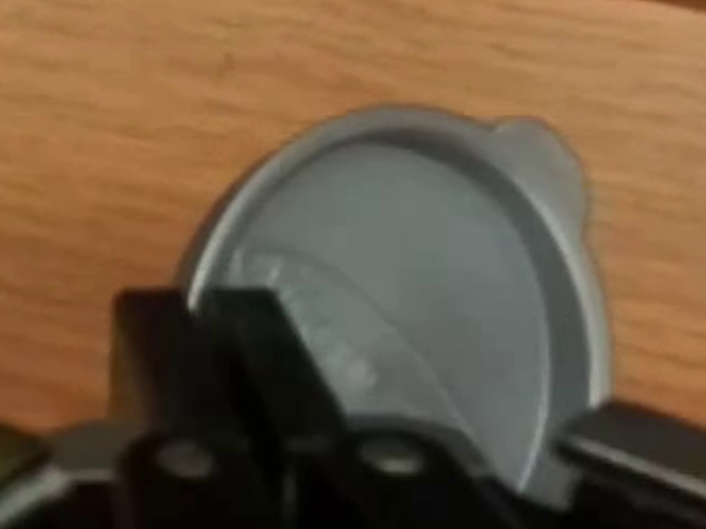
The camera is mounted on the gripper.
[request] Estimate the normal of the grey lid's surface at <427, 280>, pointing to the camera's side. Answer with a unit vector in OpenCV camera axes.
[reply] [0.22, 0.14, -0.97]
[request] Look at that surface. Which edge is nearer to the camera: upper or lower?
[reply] Upper.
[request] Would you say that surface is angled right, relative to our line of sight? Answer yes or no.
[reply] Yes.
